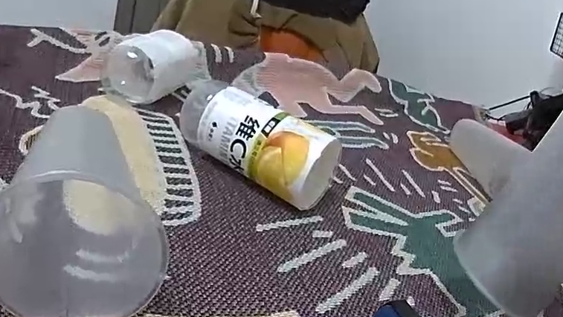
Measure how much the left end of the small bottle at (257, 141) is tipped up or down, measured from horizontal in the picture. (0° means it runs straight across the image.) up by 31°
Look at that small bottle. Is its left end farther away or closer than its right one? farther away
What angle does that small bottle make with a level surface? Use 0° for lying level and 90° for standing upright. 1°
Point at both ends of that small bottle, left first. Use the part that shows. (185, 99) and (329, 185)
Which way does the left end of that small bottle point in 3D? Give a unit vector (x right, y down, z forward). [-0.80, -0.48, 0.36]
